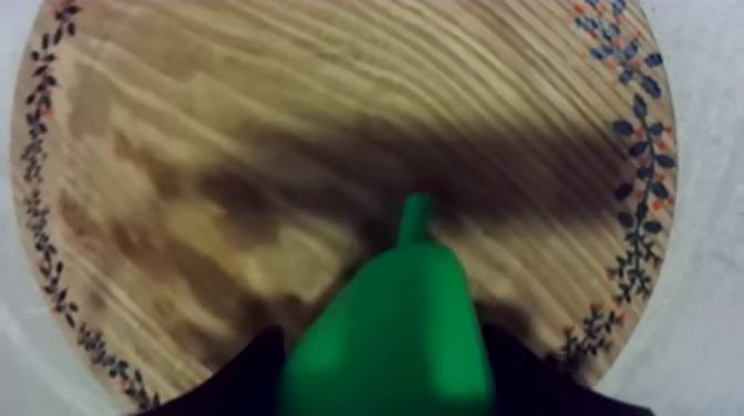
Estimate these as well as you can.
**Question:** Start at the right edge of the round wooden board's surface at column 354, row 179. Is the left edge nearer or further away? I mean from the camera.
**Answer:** further away

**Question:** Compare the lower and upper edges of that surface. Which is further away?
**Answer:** lower

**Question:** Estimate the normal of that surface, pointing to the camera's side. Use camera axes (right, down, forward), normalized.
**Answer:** x=-0.17, y=0.22, z=-0.96

